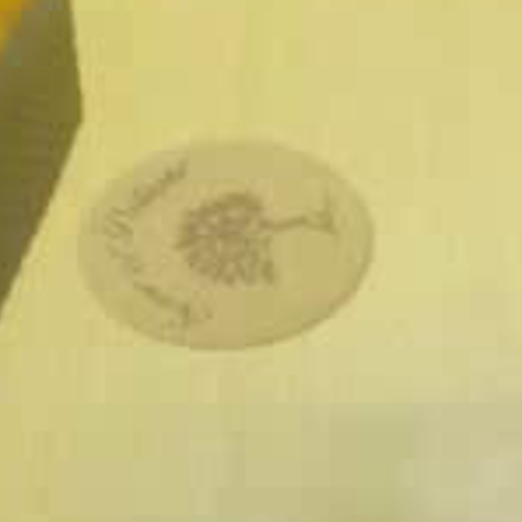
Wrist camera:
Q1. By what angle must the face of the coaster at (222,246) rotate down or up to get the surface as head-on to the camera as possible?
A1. turn it down by 21 degrees

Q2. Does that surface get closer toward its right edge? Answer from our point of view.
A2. yes

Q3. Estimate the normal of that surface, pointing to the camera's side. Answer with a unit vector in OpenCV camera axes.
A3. x=-0.15, y=-0.34, z=-0.93

